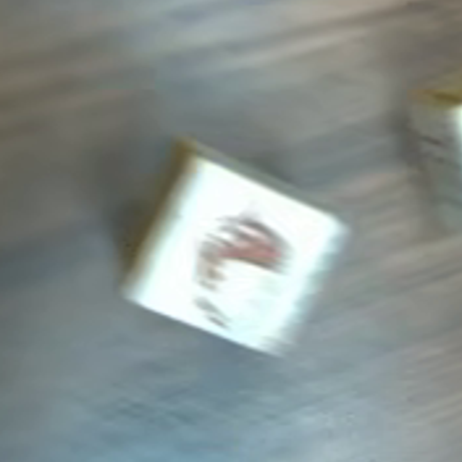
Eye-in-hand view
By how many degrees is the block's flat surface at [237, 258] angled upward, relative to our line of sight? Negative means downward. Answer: -16
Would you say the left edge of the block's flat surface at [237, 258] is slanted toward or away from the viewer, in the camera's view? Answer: Toward
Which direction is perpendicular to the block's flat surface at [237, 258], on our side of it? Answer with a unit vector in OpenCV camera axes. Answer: x=0.22, y=0.24, z=-0.95
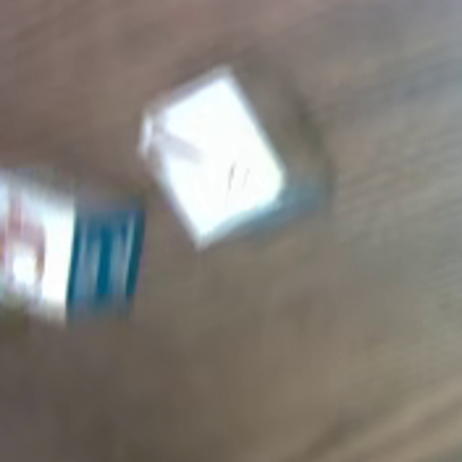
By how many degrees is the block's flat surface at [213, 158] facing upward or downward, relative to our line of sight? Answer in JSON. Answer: {"direction": "down", "degrees": 3}
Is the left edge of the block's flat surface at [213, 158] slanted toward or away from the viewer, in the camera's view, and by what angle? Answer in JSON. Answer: {"direction": "away", "degrees": 31}
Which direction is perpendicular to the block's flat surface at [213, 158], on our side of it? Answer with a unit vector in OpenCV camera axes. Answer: x=-0.51, y=0.11, z=-0.86
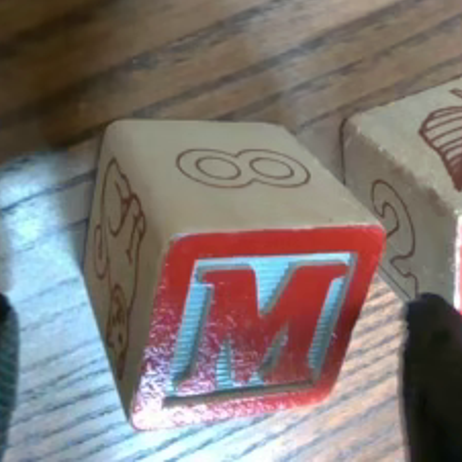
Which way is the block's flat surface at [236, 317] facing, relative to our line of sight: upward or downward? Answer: Down
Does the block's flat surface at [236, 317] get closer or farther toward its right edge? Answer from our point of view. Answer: Farther
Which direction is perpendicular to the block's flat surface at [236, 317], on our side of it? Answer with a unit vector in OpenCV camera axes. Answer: x=0.32, y=0.53, z=-0.79
